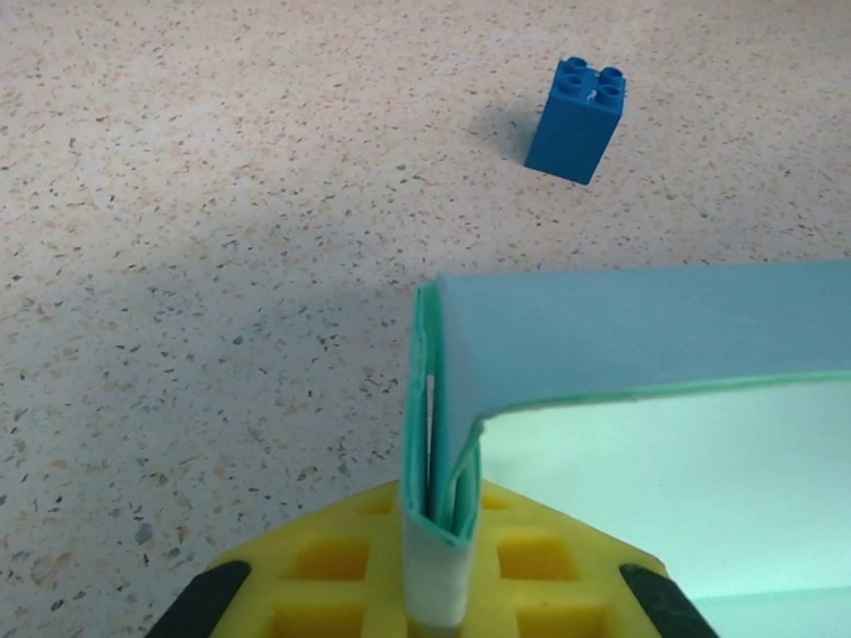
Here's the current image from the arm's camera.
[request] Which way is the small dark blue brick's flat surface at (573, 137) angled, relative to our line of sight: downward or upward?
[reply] down
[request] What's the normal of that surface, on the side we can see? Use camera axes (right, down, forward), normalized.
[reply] (-0.28, 0.77, -0.57)
